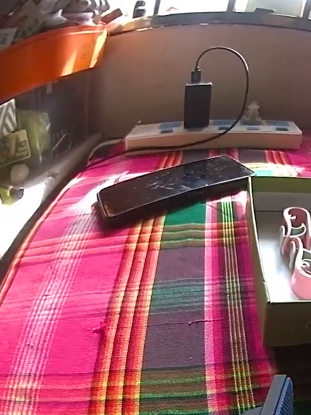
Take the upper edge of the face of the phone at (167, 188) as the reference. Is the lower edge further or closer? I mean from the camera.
closer
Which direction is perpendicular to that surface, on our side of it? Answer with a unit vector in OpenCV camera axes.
x=-0.15, y=-0.87, z=-0.47
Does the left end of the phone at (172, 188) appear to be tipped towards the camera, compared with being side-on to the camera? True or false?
true
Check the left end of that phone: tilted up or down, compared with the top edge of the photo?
down
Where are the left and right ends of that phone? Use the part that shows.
(96, 213) and (252, 169)
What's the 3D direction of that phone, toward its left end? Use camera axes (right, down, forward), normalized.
x=-0.94, y=0.26, z=-0.21
